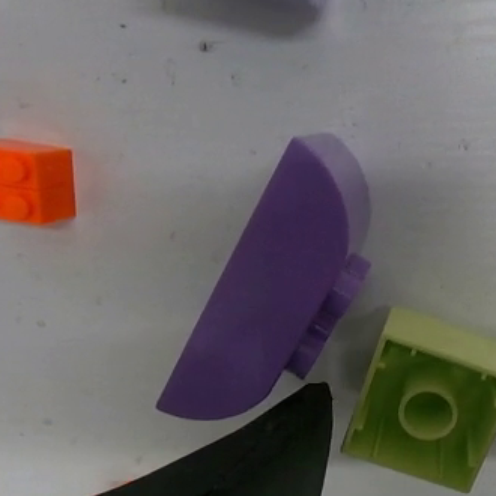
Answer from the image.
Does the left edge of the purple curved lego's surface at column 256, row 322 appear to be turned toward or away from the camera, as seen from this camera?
away
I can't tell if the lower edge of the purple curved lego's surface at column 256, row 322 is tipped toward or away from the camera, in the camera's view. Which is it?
away
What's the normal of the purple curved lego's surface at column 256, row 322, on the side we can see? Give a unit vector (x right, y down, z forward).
[-0.28, 0.22, -0.93]
